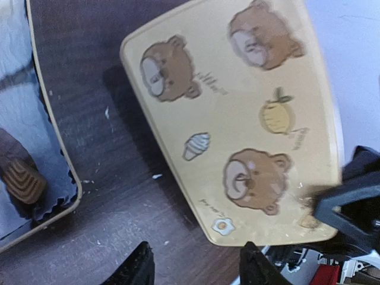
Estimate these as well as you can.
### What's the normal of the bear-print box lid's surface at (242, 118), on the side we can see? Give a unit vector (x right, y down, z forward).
[-0.34, 0.41, -0.85]

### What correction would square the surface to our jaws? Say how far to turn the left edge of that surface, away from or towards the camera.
Turn it 18 degrees towards the camera

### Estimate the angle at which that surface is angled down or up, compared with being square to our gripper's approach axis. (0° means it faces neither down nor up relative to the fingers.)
3 degrees down

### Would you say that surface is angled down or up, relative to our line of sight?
Down

